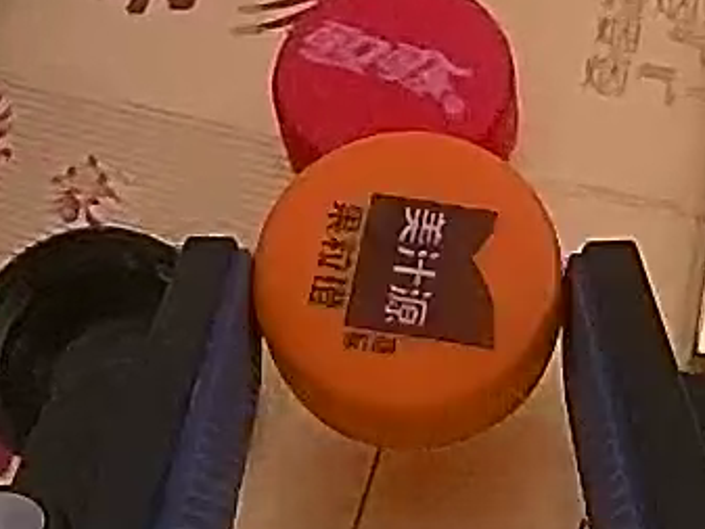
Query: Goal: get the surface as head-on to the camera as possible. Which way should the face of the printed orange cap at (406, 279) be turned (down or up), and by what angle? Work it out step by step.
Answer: Normal (right, down, forward): x=-0.11, y=-0.37, z=-0.92
Result: Turn it 21 degrees down.
